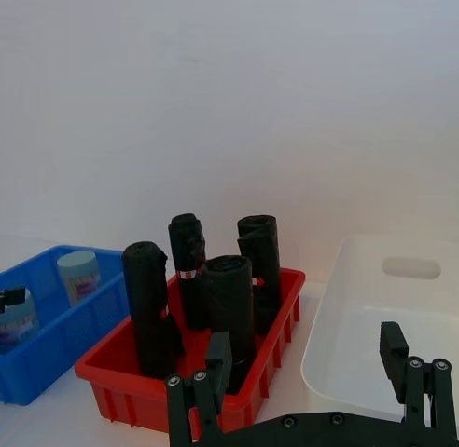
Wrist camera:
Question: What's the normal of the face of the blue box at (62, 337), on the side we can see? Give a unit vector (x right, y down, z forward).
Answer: x=0.91, y=0.16, z=-0.39

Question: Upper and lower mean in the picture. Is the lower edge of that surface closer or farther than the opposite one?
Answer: Farther.

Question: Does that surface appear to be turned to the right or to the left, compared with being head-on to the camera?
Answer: Right.

